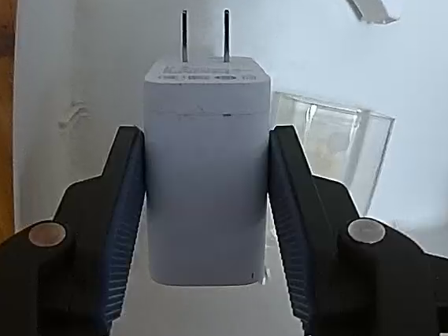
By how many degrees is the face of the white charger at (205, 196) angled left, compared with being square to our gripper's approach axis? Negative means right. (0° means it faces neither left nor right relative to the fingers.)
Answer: 2
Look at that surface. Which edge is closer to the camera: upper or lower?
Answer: The upper edge
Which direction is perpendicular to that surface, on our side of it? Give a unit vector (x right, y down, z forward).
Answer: [0.01, 0.36, -0.93]
